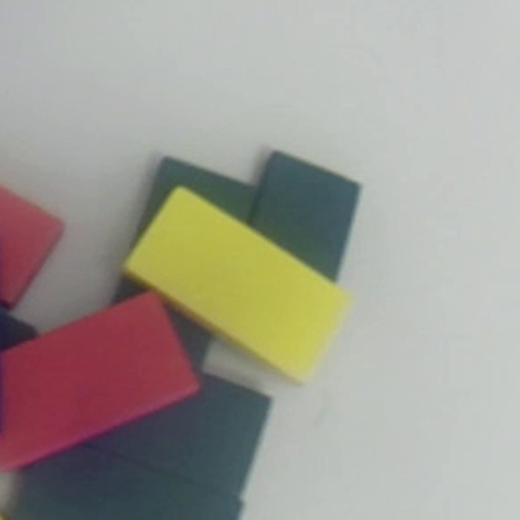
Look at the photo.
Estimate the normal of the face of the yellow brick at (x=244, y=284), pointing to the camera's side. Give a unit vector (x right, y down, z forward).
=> (0.19, -0.31, -0.93)
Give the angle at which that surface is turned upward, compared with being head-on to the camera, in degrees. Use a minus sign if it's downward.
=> 17
